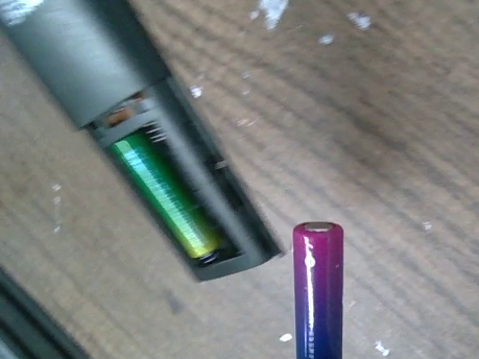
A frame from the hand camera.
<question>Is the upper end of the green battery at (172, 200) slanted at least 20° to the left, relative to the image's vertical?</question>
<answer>yes</answer>
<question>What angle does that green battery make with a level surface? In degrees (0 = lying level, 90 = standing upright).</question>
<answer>24°</answer>
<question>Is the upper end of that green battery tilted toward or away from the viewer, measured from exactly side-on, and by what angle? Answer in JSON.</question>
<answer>{"direction": "toward", "degrees": 9}</answer>
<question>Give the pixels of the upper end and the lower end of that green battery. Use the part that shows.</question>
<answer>(126, 136) and (215, 259)</answer>
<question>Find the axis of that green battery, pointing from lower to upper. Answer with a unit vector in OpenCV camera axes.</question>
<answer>[-0.51, -0.84, -0.20]</answer>
